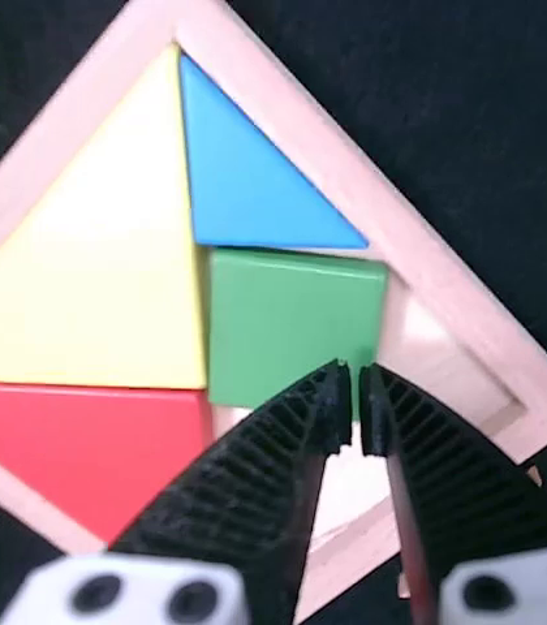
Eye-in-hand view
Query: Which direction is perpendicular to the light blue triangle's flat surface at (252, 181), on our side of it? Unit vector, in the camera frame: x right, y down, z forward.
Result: (-0.17, 0.35, -0.92)
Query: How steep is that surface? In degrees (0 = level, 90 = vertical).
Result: 0 deg
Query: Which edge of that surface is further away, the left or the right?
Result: the left edge
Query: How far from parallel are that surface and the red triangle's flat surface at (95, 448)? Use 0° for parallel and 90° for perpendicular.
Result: 2 deg
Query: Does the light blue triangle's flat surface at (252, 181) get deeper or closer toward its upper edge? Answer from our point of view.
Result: closer
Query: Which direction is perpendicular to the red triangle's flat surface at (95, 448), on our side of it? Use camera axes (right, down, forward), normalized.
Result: (-0.17, 0.38, -0.91)
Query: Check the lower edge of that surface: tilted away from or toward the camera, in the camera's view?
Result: away from the camera
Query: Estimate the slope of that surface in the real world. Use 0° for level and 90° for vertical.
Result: 2 deg
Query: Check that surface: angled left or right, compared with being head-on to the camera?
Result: left
